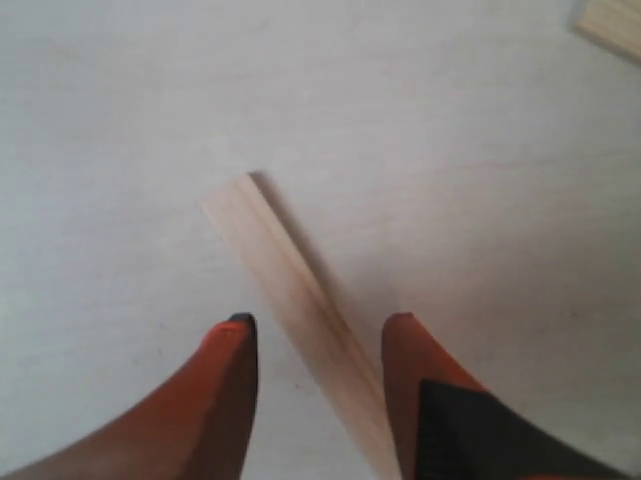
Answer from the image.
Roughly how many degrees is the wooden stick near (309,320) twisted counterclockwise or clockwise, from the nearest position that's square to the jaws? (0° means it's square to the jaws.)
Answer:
CCW by 33 degrees
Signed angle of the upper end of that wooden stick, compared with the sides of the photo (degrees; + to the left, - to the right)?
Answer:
31
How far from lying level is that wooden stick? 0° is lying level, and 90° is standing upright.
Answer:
5 degrees
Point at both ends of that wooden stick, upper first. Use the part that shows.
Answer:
(228,184) and (401,475)
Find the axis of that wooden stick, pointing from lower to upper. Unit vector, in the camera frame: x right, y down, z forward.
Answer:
(-0.51, -0.86, -0.01)
